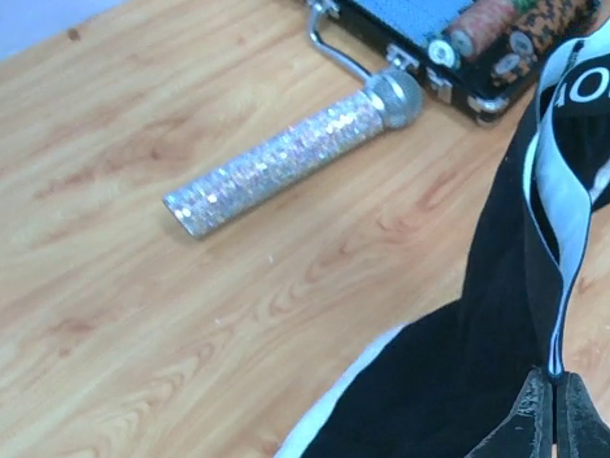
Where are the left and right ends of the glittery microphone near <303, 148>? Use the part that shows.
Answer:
<178, 220> and <417, 83>
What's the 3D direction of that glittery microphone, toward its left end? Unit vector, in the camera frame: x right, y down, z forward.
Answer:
[-0.82, 0.57, -0.09]
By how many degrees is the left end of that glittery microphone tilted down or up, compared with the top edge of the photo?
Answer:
down by 30°
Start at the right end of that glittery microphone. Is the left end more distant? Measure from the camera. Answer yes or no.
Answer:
no
